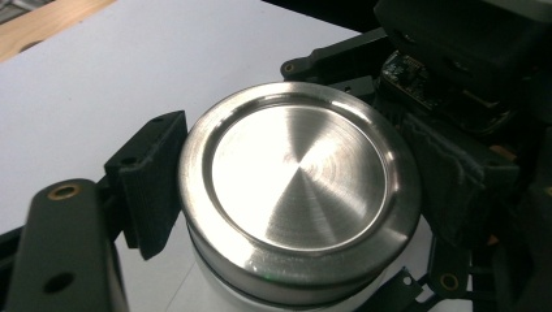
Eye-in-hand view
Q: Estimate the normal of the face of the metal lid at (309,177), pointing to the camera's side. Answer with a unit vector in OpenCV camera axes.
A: x=0.02, y=-0.51, z=-0.86
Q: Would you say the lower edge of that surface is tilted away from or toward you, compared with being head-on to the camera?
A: toward me
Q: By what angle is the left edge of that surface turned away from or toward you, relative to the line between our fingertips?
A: toward me by 1 deg
